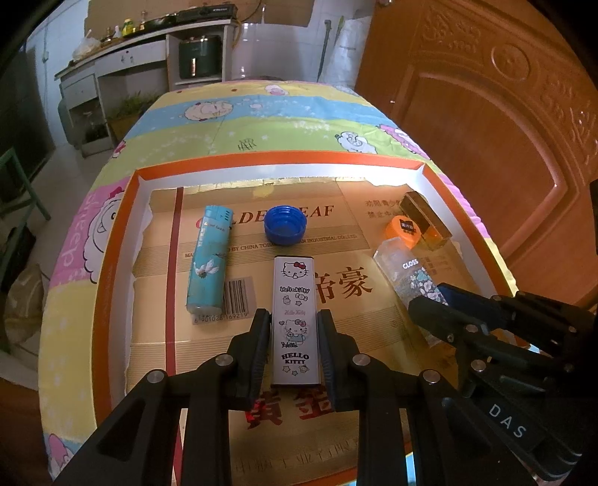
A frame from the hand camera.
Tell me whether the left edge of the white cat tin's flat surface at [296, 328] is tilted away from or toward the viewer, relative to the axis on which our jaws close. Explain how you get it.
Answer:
Normal (right, down, forward): x=0.18, y=-0.64, z=-0.75
Line between the fingertips: x=1.00, y=0.01, z=0.03
Result: toward
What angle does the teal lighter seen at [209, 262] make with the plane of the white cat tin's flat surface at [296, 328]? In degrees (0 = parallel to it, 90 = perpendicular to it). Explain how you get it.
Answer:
Ends: lower [203, 319]; upper [219, 205]
Axis, upper to lower (right, down, forward): x=0.09, y=0.80, z=-0.59
Other normal: x=0.18, y=-0.64, z=-0.75
Result: 3 degrees
